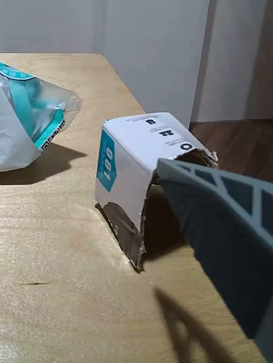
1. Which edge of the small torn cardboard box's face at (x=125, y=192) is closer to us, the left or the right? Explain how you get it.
Normal (right, down, forward): (-0.84, 0.21, -0.51)
Result: right
